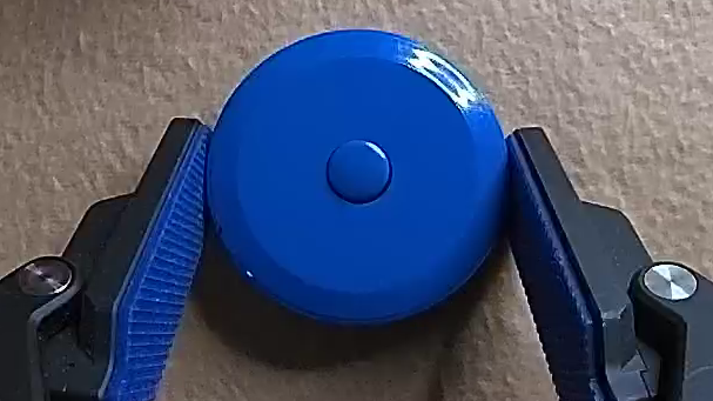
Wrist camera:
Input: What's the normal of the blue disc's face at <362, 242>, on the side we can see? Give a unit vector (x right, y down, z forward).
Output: [0.03, -0.06, -1.00]
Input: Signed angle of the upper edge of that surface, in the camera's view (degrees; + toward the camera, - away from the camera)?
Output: 0
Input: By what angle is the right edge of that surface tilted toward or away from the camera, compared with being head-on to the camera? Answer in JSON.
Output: {"direction": "away", "degrees": 2}
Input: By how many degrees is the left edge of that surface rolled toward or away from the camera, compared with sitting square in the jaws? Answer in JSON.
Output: {"direction": "toward", "degrees": 1}
